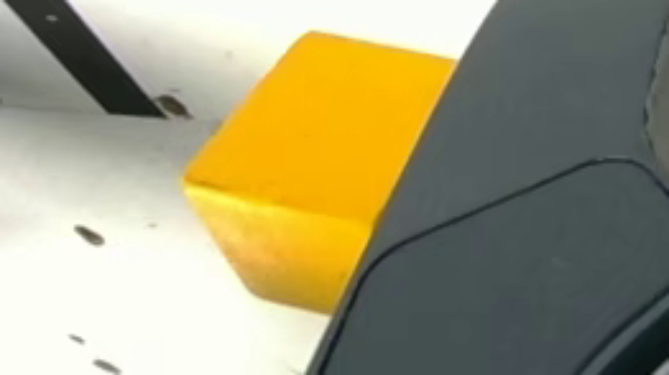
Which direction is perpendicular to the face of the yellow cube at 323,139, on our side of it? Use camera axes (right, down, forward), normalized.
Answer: [-0.27, -0.58, -0.77]
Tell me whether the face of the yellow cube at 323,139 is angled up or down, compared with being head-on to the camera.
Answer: up
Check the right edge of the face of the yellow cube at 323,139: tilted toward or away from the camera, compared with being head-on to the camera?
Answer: toward
